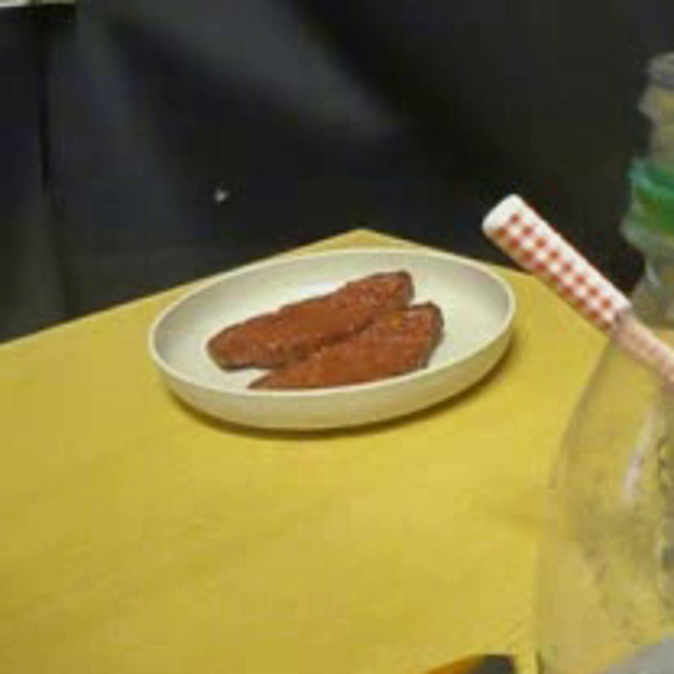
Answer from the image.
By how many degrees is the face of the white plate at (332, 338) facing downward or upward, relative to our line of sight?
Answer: upward by 65°
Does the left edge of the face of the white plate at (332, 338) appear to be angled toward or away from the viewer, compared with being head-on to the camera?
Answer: away from the viewer
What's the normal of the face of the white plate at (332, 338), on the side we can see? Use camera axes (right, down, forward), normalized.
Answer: x=-0.22, y=-0.89, z=-0.40
